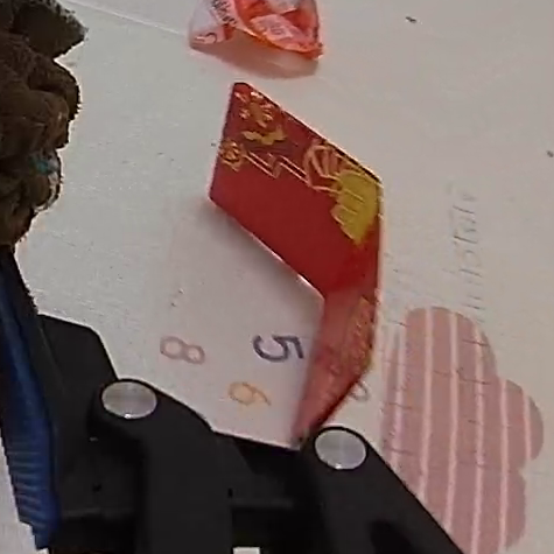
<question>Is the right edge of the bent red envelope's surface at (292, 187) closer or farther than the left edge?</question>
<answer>Closer</answer>
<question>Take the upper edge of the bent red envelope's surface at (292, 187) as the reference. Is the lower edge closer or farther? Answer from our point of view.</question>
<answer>Farther</answer>
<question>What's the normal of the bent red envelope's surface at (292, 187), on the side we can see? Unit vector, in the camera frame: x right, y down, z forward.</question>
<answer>(-0.61, 0.56, -0.56)</answer>
